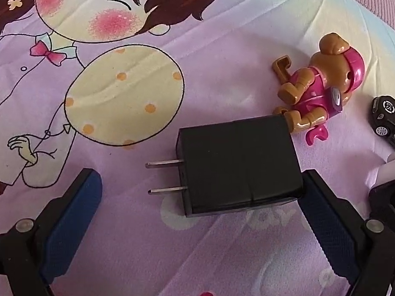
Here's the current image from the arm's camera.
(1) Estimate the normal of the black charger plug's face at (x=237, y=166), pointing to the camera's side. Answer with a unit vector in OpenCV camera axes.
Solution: [0.05, -0.34, -0.94]
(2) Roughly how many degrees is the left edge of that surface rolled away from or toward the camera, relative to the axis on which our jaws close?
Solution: Toward by 2°.
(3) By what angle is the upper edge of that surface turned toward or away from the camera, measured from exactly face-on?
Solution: Away by 16°.
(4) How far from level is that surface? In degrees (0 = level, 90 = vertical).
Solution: 10°.
